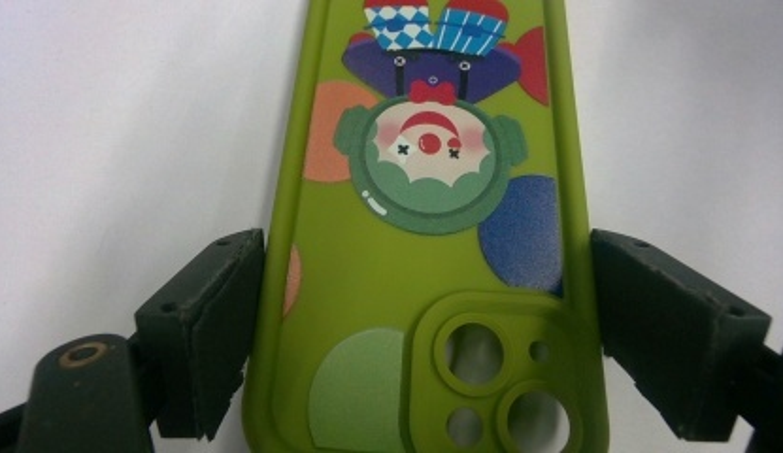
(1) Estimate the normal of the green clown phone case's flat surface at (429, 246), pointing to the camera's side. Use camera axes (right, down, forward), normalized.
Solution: [0.02, -0.33, -0.94]
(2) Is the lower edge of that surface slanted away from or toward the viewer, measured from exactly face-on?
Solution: toward
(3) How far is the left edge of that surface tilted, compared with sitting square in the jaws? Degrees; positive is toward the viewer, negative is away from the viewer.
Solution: 1
